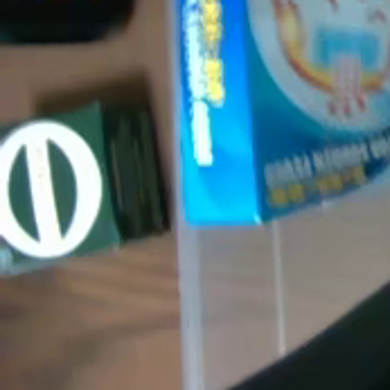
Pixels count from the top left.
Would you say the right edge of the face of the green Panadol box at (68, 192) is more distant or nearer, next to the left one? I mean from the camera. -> nearer
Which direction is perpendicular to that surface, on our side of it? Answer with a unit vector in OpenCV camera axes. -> x=-0.69, y=0.12, z=-0.72
